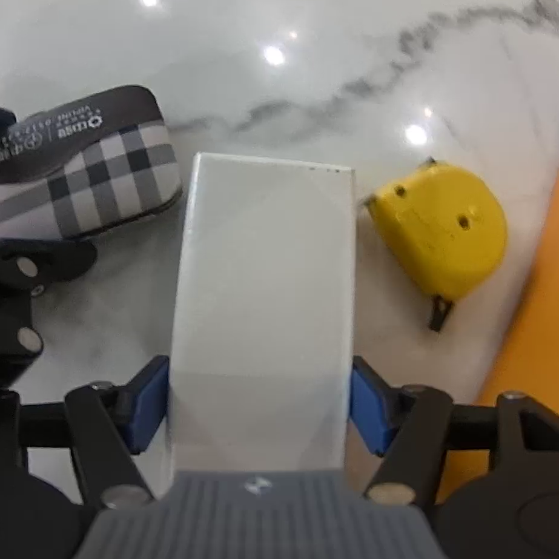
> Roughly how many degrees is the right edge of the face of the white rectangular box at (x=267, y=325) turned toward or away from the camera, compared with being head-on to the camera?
Away by 5 deg
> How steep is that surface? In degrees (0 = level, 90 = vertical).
1 deg
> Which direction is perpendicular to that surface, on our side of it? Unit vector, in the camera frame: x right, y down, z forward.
[0.11, -0.20, -0.97]
